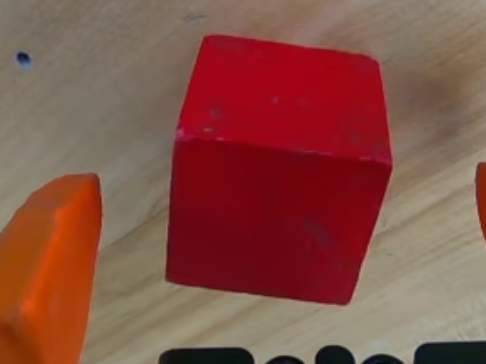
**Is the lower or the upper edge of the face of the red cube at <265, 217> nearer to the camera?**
upper

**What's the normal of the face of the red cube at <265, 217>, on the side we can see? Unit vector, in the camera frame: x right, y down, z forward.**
x=-0.08, y=0.62, z=-0.78

